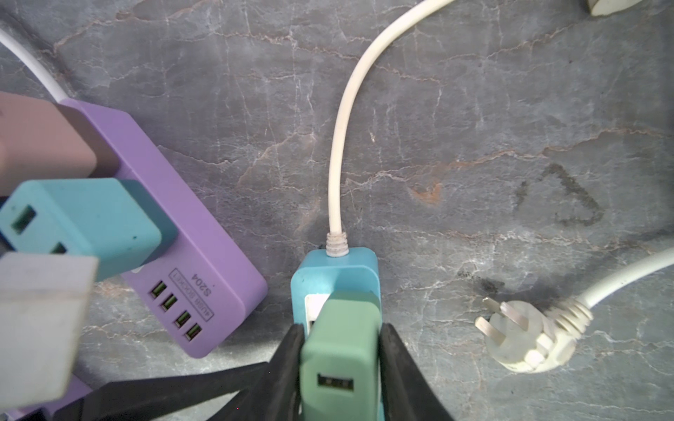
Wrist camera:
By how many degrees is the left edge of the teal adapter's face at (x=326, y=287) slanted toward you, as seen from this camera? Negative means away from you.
-10
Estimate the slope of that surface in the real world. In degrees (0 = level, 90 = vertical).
1 degree
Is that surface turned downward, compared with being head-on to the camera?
yes
